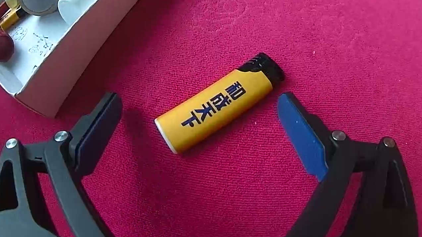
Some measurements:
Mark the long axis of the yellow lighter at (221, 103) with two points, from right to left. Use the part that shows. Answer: (274, 60) and (165, 141)
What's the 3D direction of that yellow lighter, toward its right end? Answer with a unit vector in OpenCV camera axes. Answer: (0.79, -0.59, 0.15)
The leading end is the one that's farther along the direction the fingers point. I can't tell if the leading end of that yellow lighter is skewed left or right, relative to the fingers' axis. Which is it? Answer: Right.
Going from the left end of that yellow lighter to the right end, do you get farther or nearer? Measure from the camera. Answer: Farther.
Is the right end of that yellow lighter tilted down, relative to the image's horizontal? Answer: No.
